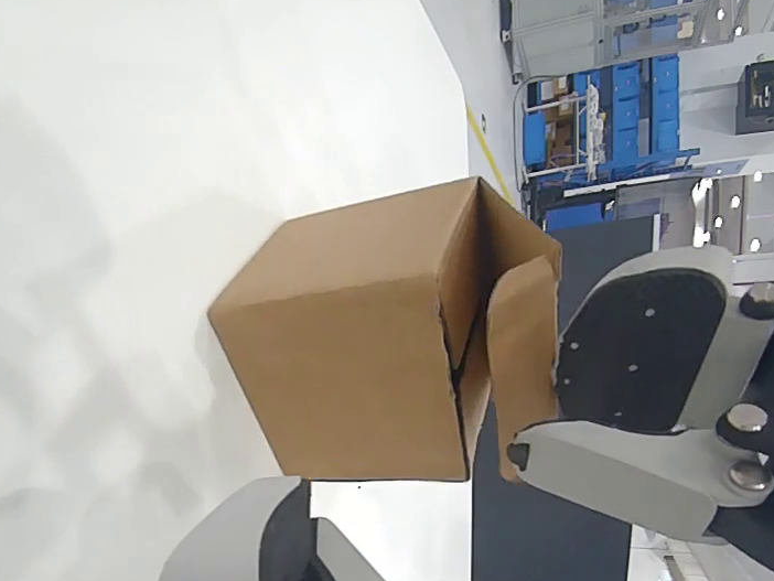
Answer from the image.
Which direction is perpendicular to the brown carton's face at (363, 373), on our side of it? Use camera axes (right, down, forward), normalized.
[-0.25, 0.44, -0.86]
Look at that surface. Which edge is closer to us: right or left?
The right edge
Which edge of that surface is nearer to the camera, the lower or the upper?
The upper edge
